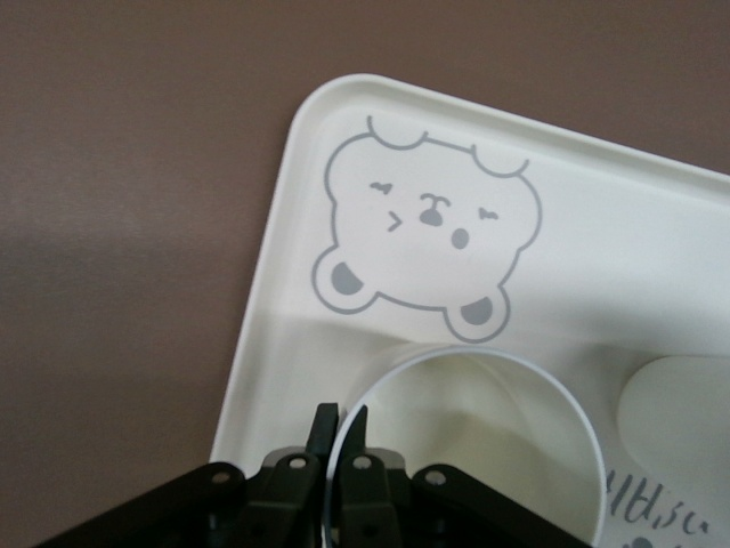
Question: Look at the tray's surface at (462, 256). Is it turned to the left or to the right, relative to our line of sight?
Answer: Right.

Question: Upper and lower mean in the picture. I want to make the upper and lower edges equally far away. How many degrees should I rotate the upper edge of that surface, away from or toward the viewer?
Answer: Turn it toward the viewer by 2°.

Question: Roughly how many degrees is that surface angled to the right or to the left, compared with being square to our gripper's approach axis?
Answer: Right by 5°.

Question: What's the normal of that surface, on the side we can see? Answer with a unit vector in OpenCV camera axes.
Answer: (0.08, 0.00, -1.00)

